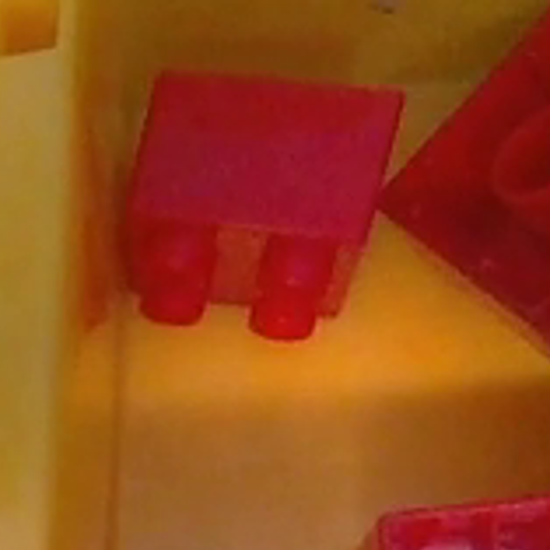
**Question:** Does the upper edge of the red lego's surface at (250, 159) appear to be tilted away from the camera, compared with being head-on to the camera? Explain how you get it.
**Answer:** Normal (right, down, forward): [0.15, -0.35, -0.93]
Result: Yes

